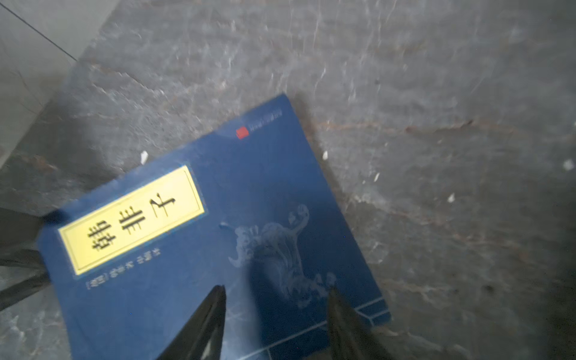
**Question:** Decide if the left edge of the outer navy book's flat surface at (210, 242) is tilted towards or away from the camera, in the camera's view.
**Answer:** away

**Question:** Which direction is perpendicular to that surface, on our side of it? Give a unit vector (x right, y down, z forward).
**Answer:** (-0.10, -0.20, -0.97)

